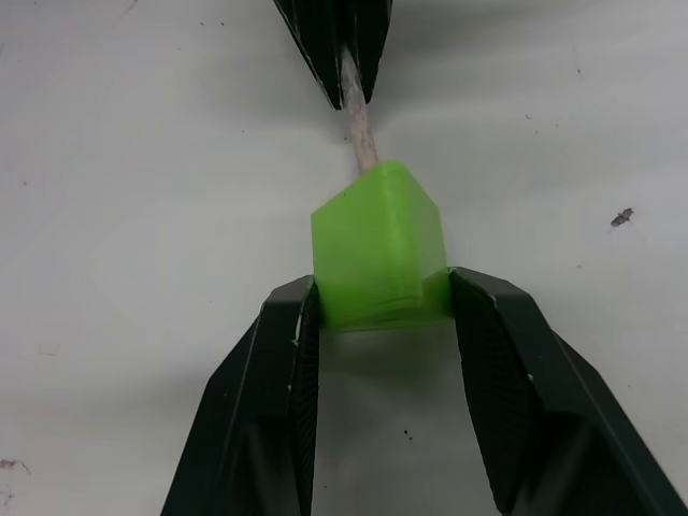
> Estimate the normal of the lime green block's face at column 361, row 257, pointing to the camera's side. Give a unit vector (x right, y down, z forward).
[-0.75, -0.15, -0.64]
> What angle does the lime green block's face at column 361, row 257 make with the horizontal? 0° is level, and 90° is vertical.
50°
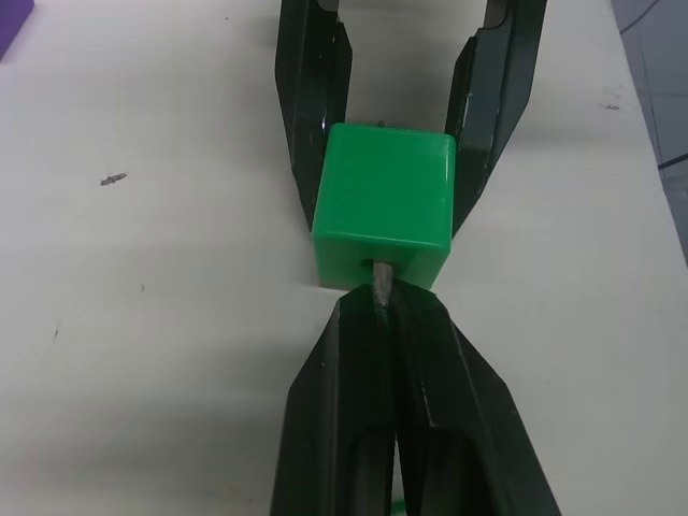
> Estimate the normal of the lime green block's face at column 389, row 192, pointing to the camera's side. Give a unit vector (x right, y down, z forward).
[-0.02, -0.40, -0.92]
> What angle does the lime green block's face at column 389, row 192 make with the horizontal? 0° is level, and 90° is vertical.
2°
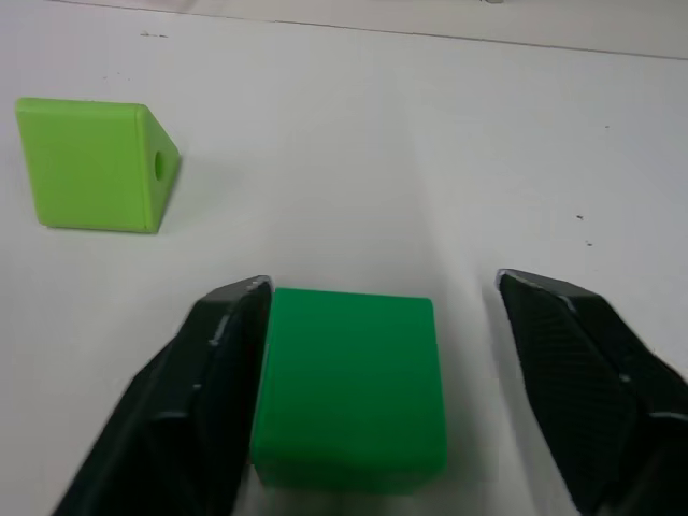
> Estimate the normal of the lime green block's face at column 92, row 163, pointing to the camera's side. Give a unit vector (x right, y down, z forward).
[0.15, 0.54, -0.83]
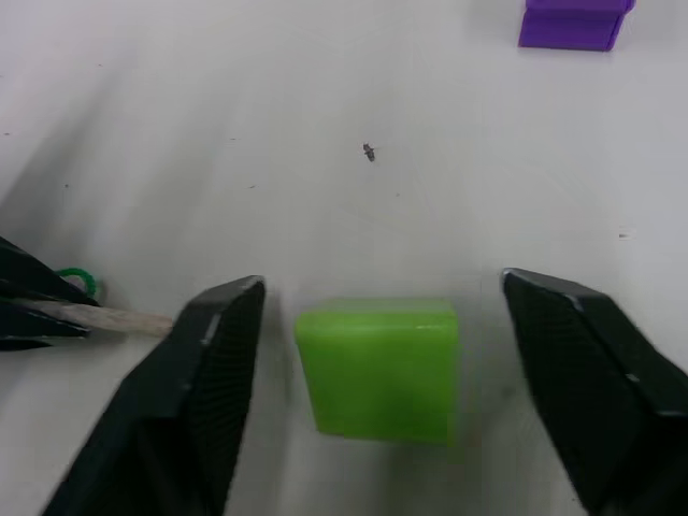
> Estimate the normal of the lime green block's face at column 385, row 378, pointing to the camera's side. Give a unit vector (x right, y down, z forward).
[-0.19, 0.33, -0.93]
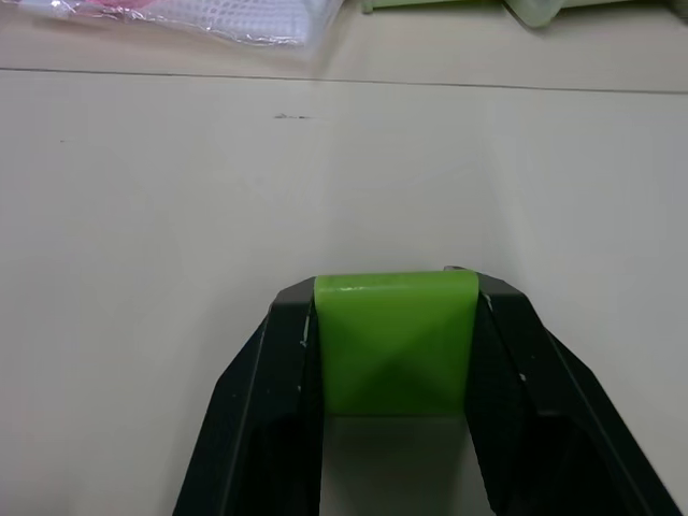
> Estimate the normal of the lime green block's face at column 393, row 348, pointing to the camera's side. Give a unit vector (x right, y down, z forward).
[-0.04, 0.34, -0.94]
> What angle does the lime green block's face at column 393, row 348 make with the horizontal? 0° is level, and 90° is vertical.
53°
